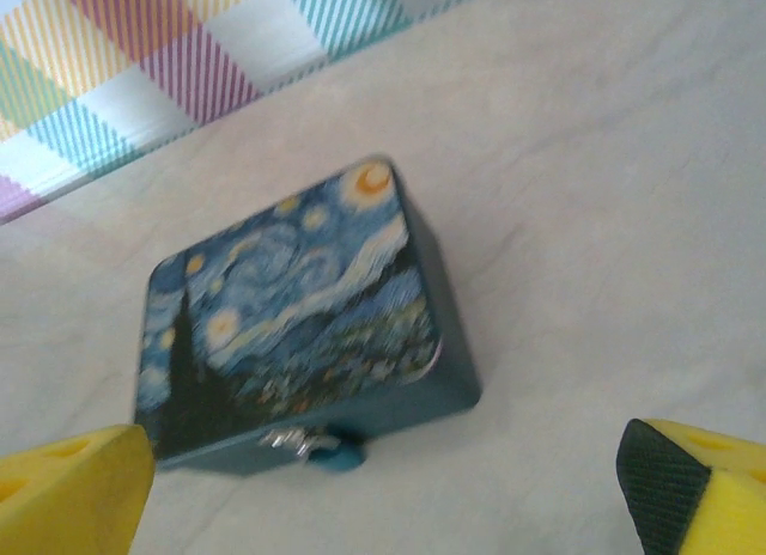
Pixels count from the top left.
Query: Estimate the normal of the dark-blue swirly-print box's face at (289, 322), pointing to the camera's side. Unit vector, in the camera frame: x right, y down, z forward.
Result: x=-0.42, y=-0.43, z=-0.80
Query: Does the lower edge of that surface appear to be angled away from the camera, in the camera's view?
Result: no
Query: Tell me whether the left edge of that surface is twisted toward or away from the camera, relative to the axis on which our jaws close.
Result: away from the camera
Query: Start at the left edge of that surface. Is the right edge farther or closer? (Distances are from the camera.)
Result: closer
